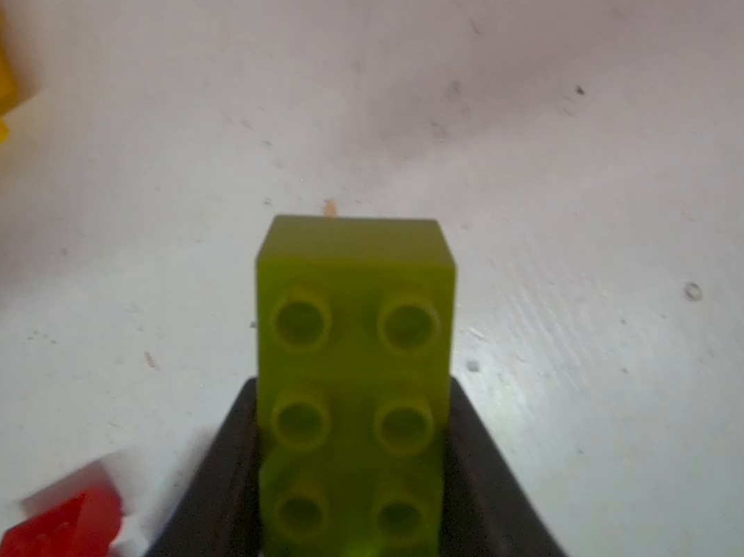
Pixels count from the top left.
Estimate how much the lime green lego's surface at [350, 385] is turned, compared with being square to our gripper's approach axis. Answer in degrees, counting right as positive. -2
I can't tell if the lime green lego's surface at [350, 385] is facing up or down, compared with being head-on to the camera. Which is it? down
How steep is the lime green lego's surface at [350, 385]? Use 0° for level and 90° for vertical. 14 degrees
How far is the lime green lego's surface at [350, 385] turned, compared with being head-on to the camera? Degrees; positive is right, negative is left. 0
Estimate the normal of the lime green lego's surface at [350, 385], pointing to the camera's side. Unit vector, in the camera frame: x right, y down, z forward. x=0.04, y=0.40, z=-0.92
